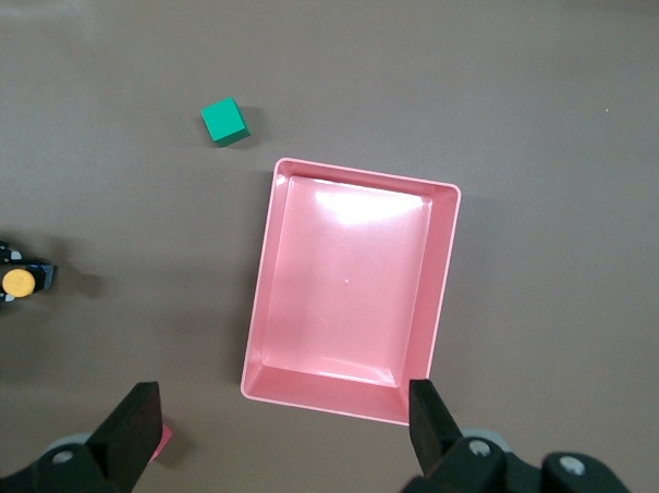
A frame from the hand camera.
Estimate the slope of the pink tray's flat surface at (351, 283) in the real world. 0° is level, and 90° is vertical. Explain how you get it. Normal (right, down, forward): [0.00, 0.07, -1.00]
Up: [0.00, 0.07, -1.00]
Result: 0°
